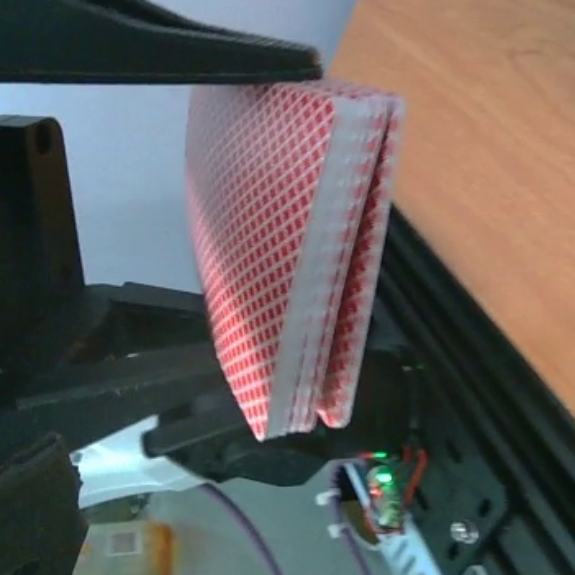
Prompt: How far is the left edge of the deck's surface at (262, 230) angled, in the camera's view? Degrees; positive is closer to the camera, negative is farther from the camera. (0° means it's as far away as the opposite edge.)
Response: -67

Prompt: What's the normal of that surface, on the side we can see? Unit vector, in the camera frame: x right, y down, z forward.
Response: x=-0.90, y=-0.06, z=-0.43

